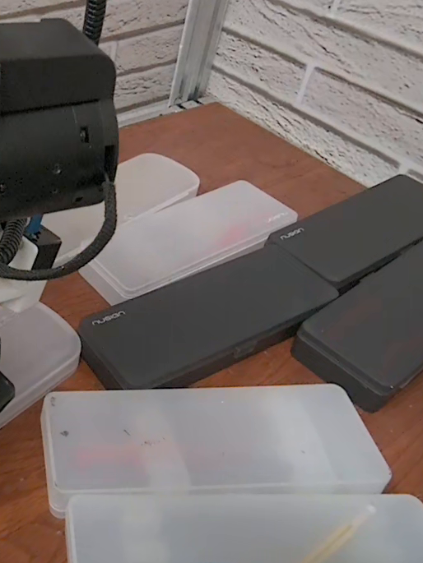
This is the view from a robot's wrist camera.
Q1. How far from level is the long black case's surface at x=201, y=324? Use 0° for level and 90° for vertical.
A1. 2 degrees

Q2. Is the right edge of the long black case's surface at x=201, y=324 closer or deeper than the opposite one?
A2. deeper

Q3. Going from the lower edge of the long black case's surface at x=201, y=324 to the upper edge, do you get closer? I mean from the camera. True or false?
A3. false

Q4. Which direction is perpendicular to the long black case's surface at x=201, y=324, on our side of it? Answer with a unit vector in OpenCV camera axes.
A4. (0.23, -0.74, -0.63)

